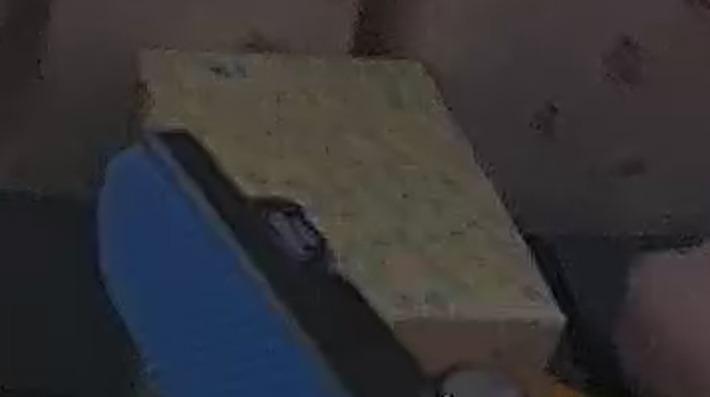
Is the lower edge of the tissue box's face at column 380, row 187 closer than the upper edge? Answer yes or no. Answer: Yes.
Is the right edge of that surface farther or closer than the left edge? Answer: Farther.
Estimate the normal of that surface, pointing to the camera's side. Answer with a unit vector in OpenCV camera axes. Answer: x=0.26, y=-0.84, z=-0.48
